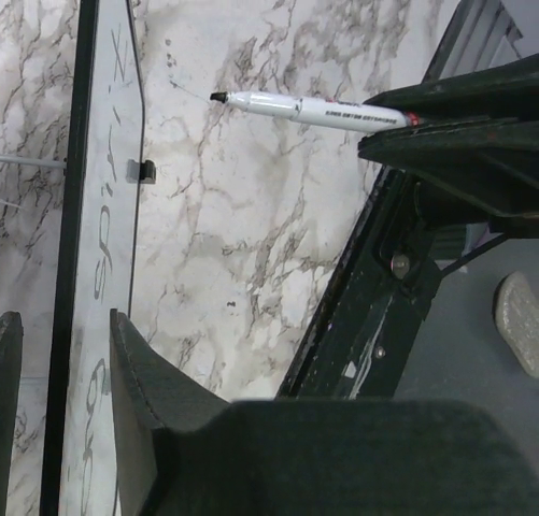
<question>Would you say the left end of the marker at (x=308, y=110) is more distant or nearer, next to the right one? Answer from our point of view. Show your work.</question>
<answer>Ends: left (x=210, y=95); right (x=422, y=127)
Axis, right to left (right, down, forward): x=-0.88, y=-0.10, z=-0.47
Result: nearer</answer>
